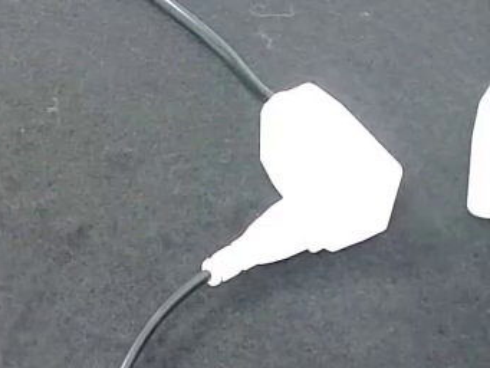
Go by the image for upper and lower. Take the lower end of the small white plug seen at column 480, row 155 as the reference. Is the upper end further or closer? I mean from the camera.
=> Further
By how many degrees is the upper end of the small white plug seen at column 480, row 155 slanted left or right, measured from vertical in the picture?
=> Right by 3°
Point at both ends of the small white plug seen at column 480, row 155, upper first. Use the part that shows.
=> column 483, row 90 and column 477, row 218
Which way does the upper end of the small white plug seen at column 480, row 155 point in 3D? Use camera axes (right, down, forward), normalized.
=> [0.14, -0.79, 0.60]
